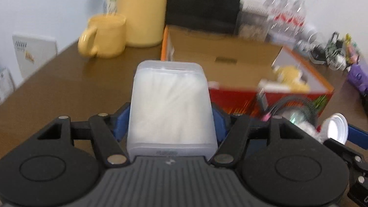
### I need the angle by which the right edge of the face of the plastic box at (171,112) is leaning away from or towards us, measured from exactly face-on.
Away from us by 6°

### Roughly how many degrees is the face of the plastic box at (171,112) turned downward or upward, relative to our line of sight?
Upward by 30°

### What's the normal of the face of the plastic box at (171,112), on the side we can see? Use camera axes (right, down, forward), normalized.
x=0.15, y=-0.54, z=-0.83

